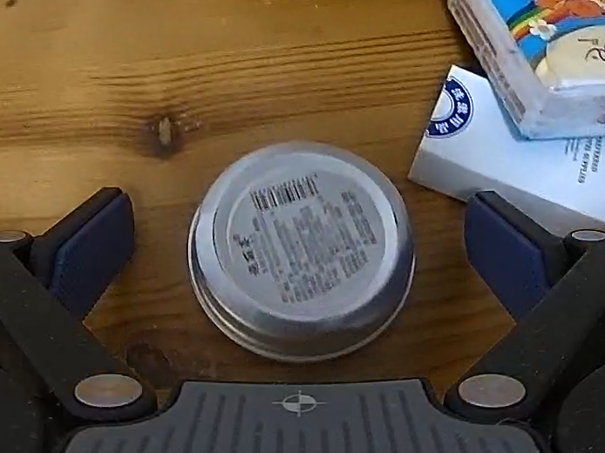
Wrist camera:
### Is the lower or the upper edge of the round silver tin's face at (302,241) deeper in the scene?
Upper.

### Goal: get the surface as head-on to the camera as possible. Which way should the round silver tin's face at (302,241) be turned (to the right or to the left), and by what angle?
Turn it left by 4°.

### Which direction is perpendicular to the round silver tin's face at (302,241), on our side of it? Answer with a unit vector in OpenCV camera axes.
[0.07, -0.38, -0.92]

